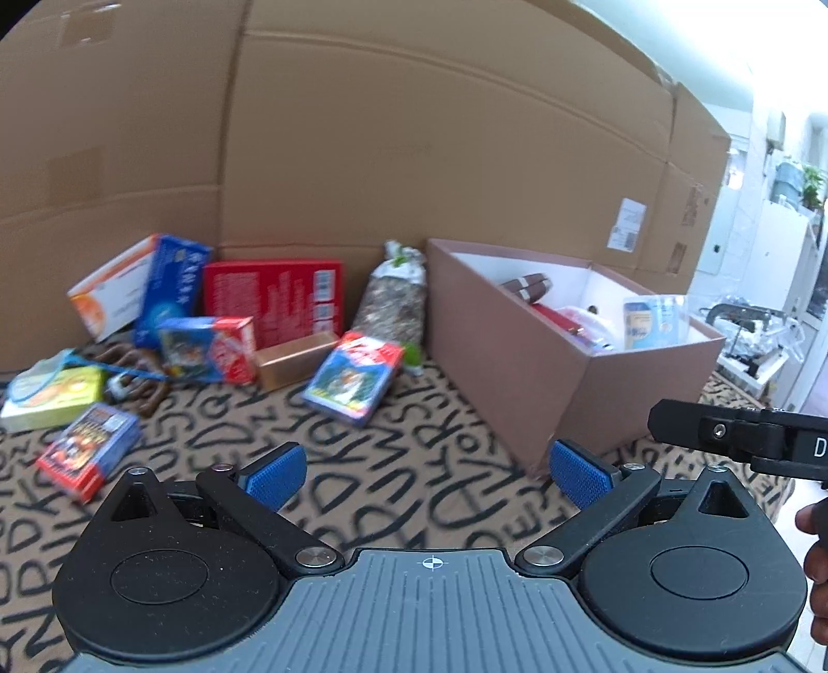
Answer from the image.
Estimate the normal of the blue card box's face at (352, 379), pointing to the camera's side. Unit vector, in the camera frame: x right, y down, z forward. [0.07, -0.72, -0.69]
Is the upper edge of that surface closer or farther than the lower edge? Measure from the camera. farther
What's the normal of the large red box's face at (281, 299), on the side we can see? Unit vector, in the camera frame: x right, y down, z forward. [0.45, 0.29, -0.85]
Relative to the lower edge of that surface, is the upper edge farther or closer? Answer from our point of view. closer
